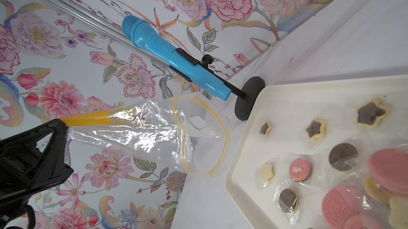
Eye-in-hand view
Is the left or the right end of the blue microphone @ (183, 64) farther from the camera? The left end.
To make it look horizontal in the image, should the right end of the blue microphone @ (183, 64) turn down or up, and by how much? Turn it up by 36 deg.
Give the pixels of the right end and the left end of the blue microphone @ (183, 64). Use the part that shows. (228, 96) and (123, 21)
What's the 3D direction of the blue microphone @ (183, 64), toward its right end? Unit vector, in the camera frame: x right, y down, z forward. [0.81, 0.53, -0.24]
